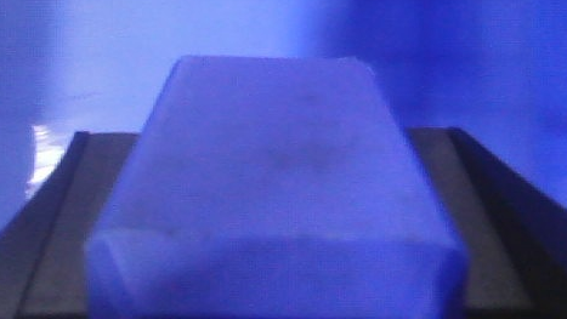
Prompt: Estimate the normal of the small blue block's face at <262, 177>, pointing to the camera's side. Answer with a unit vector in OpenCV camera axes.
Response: x=0.01, y=-0.82, z=-0.58

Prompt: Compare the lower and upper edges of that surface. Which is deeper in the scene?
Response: Upper.

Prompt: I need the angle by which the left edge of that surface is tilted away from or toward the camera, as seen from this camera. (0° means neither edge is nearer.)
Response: 0 degrees.

